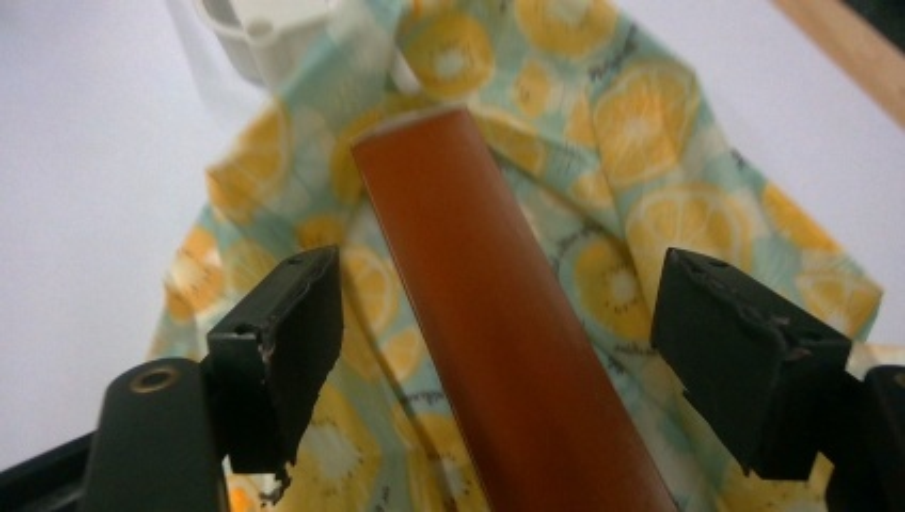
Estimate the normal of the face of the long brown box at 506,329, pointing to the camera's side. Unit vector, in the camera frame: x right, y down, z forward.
(0.00, -0.39, -0.92)
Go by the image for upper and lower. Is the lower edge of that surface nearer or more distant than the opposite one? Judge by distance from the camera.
Nearer.
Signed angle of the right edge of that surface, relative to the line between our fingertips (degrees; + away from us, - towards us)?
0
